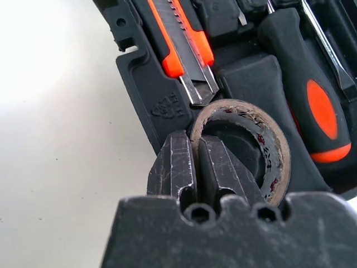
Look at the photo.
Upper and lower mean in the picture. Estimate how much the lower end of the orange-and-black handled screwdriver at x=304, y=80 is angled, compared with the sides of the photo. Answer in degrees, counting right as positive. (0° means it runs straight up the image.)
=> 24
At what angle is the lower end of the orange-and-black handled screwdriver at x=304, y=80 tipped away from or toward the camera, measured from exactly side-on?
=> toward by 9 degrees
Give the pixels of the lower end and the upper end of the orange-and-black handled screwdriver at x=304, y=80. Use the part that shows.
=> x=340, y=160 and x=268, y=0
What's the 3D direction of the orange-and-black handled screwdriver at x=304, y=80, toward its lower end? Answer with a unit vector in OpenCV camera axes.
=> (0.33, 0.93, -0.13)
